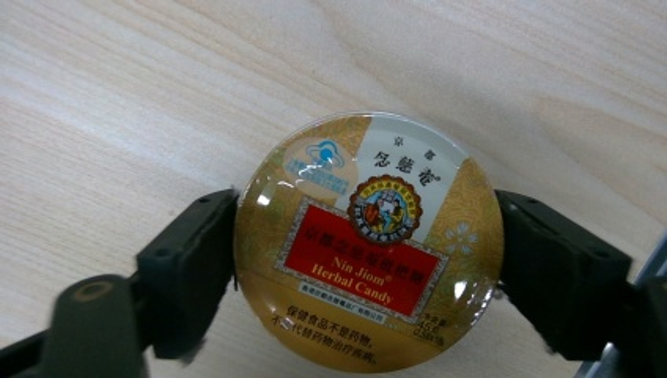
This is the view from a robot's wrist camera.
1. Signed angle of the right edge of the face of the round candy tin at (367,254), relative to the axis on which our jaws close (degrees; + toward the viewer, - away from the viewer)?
1
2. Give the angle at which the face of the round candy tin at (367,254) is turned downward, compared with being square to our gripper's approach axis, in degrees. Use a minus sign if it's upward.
-10
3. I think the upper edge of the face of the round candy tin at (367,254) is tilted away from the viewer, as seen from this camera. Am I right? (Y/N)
N
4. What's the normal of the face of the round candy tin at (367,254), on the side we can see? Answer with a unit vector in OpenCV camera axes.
x=-0.01, y=0.15, z=-0.99
